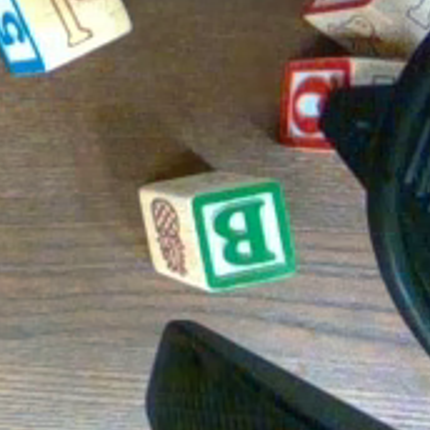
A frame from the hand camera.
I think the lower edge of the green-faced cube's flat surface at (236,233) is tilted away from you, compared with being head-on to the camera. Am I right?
Yes.

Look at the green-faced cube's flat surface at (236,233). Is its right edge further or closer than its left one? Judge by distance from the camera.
Further.

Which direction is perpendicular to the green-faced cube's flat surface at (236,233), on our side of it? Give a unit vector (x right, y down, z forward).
(0.51, 0.13, -0.85)

